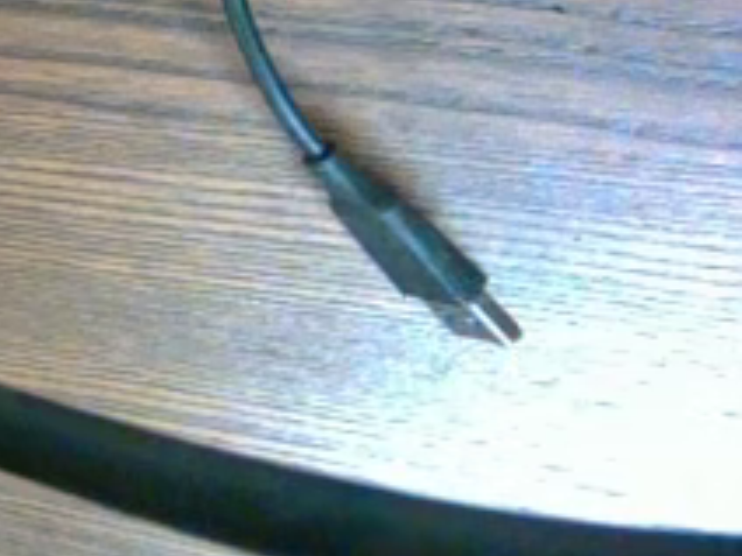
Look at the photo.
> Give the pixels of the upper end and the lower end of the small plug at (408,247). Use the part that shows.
(319,158) and (506,345)
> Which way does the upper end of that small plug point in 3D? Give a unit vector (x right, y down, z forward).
x=-0.58, y=-0.69, z=-0.42
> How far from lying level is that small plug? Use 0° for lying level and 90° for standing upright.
1 deg
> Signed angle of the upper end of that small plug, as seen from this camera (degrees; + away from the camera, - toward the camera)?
-25
